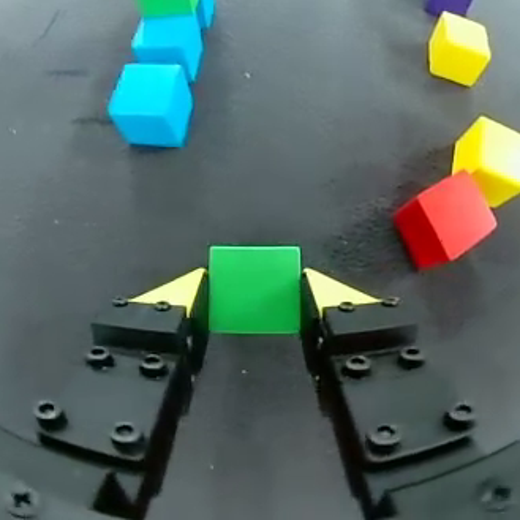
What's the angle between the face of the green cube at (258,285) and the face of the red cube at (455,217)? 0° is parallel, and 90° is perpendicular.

3°

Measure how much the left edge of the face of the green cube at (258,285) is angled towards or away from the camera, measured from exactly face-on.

0°

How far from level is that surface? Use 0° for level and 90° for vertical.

2°

